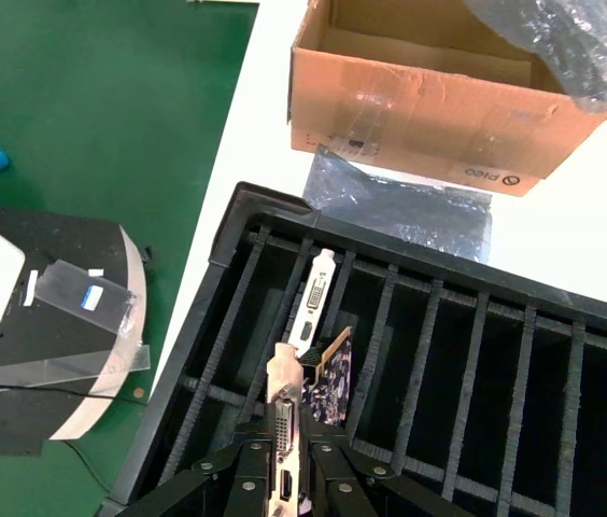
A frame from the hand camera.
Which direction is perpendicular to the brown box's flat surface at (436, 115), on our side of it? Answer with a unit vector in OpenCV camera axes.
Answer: [-0.23, 0.90, -0.37]
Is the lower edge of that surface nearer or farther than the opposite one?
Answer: farther
